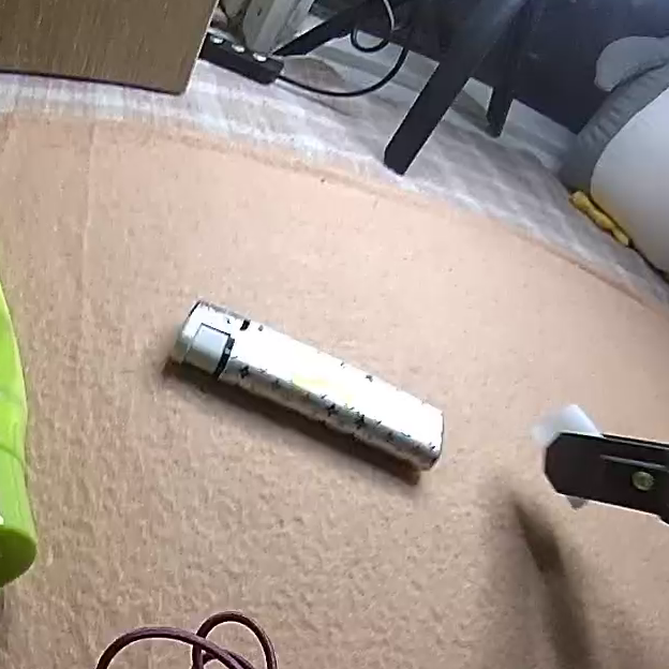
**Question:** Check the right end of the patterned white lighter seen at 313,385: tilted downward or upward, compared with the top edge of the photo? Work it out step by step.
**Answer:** Ends: right 443,450; left 180,326
Result: down

